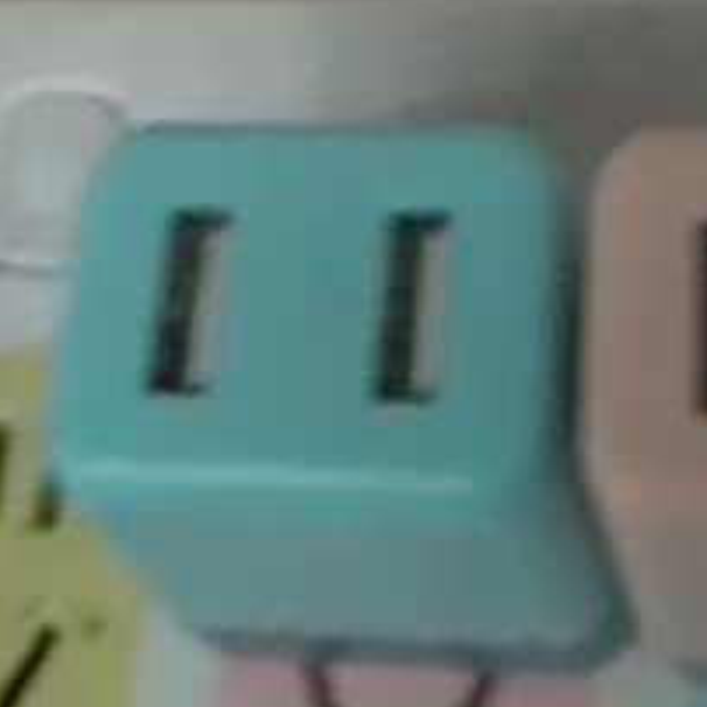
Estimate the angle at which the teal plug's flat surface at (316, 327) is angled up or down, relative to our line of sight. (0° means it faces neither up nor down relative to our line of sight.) Up by 17 degrees
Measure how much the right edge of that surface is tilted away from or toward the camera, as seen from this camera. Toward by 17 degrees
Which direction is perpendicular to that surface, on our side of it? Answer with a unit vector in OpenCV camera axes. [-0.26, -0.27, -0.93]
